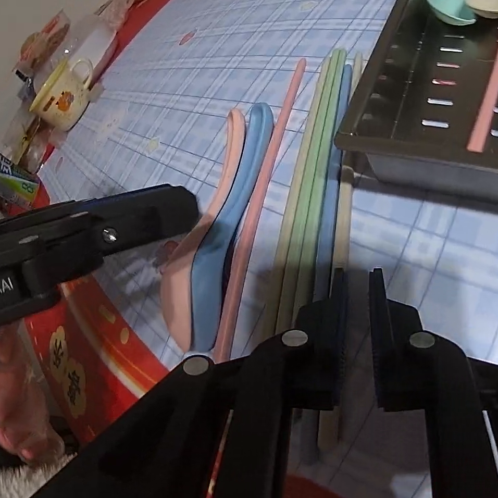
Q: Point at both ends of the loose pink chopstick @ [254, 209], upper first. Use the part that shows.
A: [305, 59] and [220, 362]
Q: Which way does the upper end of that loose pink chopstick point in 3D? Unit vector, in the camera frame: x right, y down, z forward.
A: x=0.25, y=-0.95, z=0.18
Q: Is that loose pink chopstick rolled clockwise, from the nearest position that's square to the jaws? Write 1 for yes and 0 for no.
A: 1
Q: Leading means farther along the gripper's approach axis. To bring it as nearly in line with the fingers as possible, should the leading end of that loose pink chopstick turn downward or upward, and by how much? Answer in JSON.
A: {"turn": "down", "degrees": 51}
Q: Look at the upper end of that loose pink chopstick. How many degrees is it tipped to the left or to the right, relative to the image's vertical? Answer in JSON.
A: {"direction": "right", "degrees": 16}
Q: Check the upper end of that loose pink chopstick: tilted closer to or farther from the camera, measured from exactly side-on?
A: Farther.
